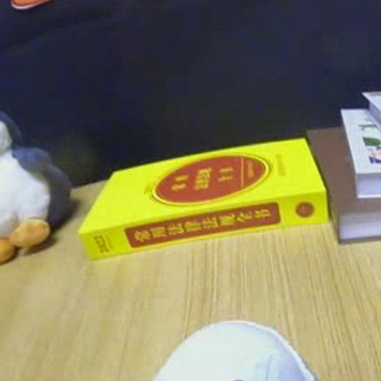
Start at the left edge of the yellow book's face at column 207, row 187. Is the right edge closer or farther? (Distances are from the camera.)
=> Closer
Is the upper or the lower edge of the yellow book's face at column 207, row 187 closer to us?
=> The lower edge
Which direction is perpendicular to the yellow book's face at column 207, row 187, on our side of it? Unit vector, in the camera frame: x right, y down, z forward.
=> (-0.25, -0.88, -0.41)
